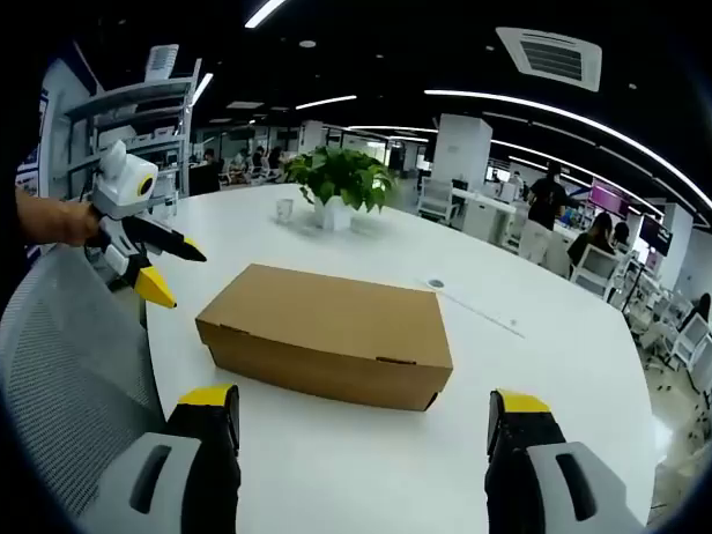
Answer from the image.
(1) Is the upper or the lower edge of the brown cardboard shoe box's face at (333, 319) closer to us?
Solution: Lower
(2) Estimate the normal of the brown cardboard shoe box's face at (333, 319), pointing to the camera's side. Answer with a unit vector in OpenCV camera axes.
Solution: (0.10, -0.89, -0.44)
